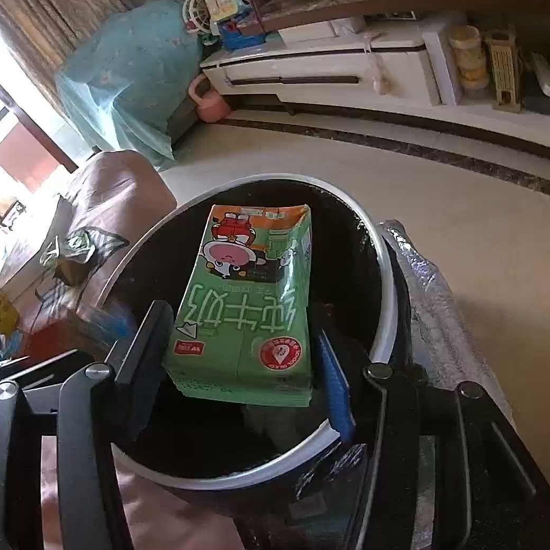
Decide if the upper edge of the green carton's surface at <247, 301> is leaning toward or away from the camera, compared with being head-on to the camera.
away from the camera
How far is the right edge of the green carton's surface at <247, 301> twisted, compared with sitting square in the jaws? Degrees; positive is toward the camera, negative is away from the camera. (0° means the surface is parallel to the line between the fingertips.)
6
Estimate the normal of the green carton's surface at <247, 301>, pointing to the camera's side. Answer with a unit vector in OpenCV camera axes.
[-0.01, -0.62, -0.79]
